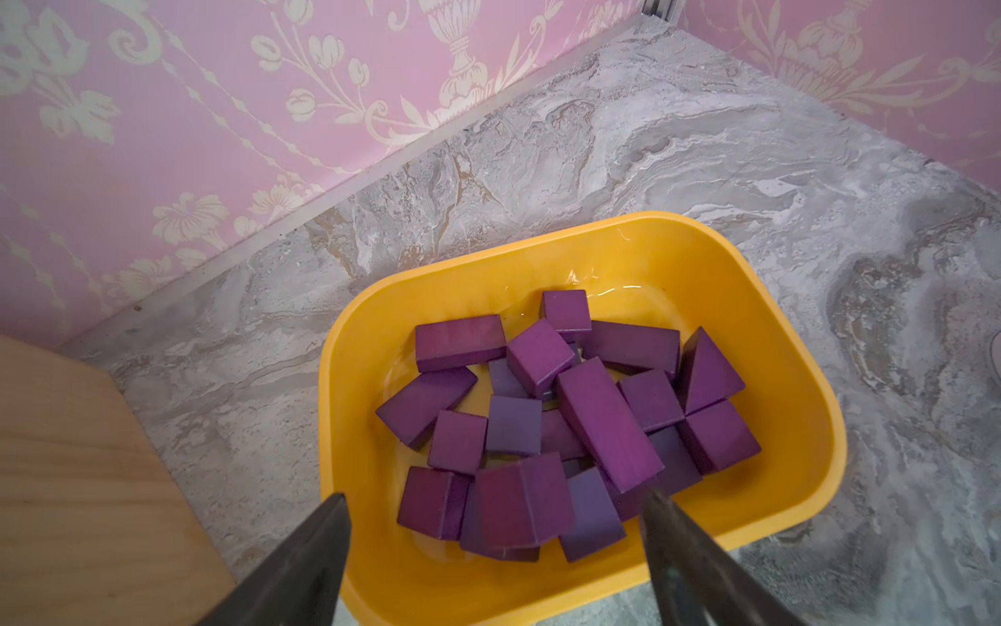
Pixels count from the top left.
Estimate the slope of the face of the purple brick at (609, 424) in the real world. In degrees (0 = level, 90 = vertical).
6°

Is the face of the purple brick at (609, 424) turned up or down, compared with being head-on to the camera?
up

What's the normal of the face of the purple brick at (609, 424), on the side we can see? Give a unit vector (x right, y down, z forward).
[0.06, -0.52, -0.85]

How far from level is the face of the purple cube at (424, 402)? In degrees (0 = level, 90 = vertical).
21°

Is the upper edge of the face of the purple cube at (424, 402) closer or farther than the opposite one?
farther

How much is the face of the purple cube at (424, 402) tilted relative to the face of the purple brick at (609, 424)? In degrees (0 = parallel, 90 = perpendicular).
15°

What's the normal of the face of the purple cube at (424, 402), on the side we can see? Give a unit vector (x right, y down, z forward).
[0.23, -0.66, -0.71]

